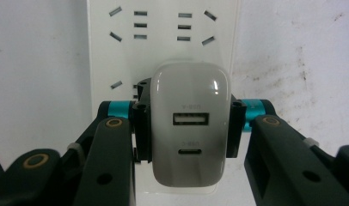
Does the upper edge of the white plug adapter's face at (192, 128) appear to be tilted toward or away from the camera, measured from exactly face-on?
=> toward
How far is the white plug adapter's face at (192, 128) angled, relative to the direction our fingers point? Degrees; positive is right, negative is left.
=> -2
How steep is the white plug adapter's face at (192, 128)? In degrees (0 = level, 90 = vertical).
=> 1 degree
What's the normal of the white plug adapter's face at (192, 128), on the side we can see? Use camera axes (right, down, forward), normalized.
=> [0.01, 0.24, -0.97]
